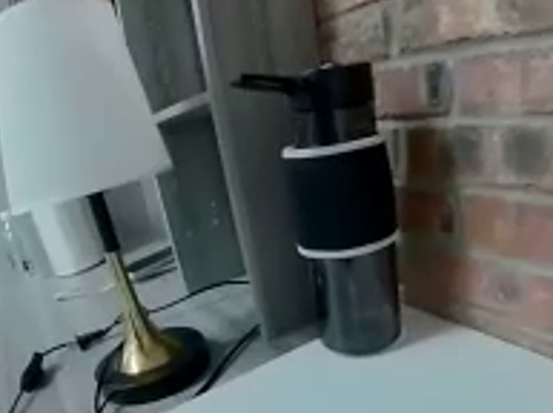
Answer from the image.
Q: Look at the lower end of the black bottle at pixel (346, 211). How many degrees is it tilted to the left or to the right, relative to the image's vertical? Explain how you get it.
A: Ends: lower (364, 353); upper (326, 61)
Result: right by 7°
